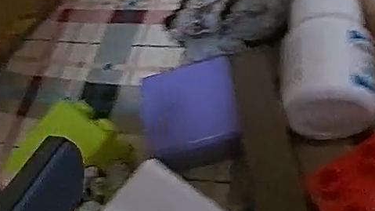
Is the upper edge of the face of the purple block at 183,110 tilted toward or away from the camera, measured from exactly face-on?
Away from the camera

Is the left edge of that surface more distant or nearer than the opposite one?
More distant

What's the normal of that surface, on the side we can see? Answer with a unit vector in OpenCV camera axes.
x=-0.32, y=-0.46, z=-0.83

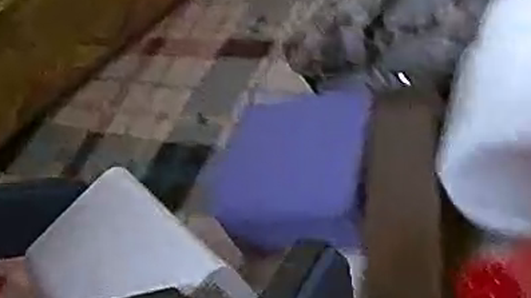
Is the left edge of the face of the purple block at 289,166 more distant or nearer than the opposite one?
More distant

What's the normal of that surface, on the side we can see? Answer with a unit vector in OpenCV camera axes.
x=-0.41, y=-0.64, z=-0.65

